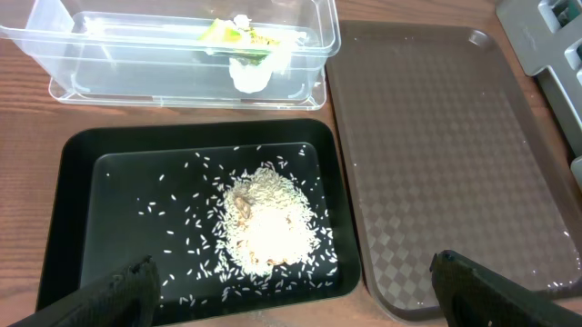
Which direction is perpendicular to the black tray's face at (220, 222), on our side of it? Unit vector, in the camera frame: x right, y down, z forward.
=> [0.14, -0.38, -0.91]
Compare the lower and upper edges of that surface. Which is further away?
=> Upper.
